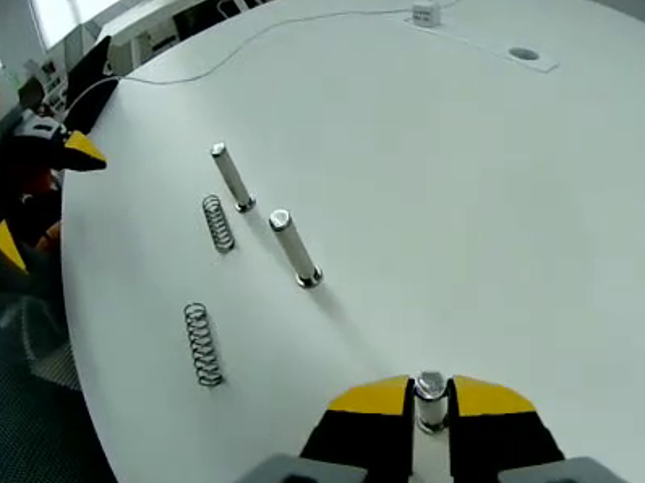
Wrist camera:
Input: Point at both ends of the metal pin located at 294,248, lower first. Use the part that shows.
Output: 314,286 and 275,210
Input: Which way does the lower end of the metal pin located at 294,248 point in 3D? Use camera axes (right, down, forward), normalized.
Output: [0.23, 0.58, 0.78]
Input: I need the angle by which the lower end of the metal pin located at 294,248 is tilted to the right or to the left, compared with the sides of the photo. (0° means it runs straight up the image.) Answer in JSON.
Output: {"direction": "right", "degrees": 28}
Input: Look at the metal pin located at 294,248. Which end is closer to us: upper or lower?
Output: upper
